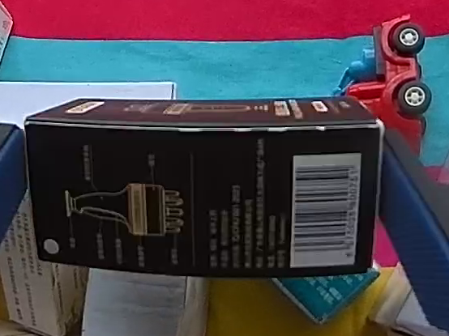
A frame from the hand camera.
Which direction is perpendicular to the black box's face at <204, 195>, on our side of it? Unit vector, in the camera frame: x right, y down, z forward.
[-0.11, 0.22, -0.97]
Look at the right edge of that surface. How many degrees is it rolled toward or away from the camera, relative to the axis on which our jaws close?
9 degrees toward the camera
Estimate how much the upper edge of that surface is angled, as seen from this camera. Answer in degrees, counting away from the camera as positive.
-16
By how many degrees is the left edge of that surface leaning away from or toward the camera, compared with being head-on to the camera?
9 degrees away from the camera
